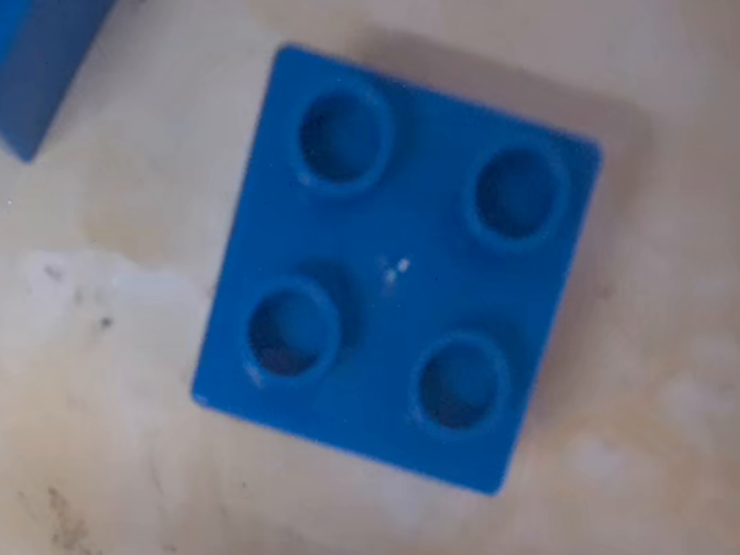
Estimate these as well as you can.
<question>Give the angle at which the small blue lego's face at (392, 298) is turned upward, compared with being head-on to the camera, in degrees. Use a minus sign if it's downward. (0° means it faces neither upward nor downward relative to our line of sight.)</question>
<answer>11</answer>
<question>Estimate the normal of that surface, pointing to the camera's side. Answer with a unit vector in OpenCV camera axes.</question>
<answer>(0.09, -0.22, -0.97)</answer>
